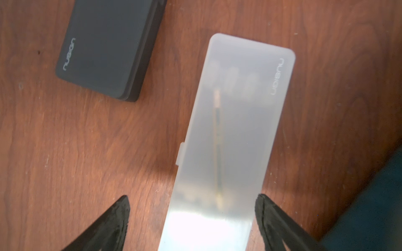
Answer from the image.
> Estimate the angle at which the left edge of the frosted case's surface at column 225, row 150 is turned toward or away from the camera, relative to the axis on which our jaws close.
4° away from the camera
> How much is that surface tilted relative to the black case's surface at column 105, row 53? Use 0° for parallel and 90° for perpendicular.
4°
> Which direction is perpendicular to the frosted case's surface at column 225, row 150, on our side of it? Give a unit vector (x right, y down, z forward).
[-0.02, -0.03, -1.00]
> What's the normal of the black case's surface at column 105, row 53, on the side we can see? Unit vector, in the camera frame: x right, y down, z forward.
[0.04, 0.01, -1.00]
